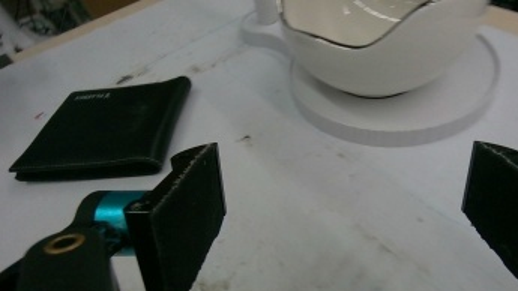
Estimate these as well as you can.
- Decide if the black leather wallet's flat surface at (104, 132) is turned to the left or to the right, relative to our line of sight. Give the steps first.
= Normal (right, down, forward): [-0.25, -0.69, -0.68]
Result: Left.
